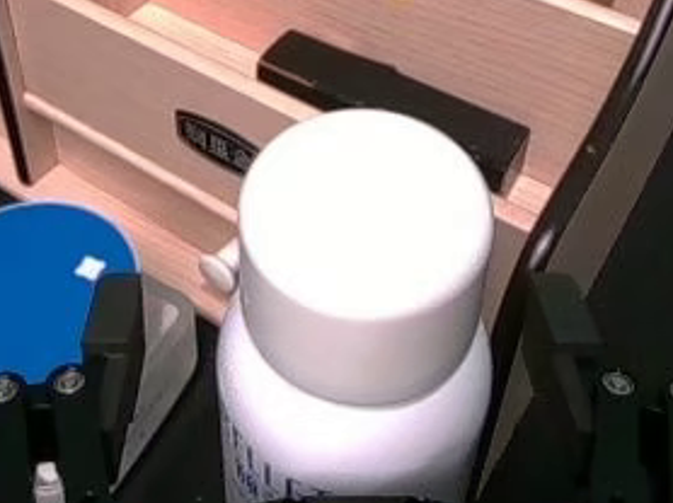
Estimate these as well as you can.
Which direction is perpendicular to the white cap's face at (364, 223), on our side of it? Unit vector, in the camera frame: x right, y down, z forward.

x=0.01, y=-0.51, z=-0.86

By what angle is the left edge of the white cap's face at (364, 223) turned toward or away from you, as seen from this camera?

2 deg toward me

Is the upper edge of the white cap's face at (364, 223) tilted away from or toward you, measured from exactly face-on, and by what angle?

32 deg away from me

